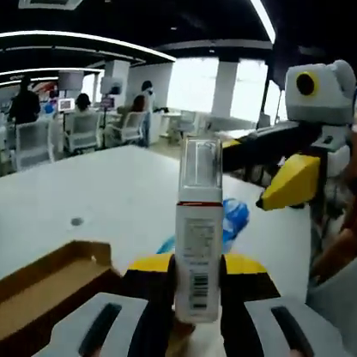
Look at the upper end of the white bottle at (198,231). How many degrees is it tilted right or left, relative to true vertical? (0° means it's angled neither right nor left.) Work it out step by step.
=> Ends: upper (201,138); lower (195,323)
Axis, lower to upper (right, down, forward): x=0.06, y=-0.98, z=0.20
Up: x=0.09, y=-0.91, z=-0.41
Result: 10 degrees left
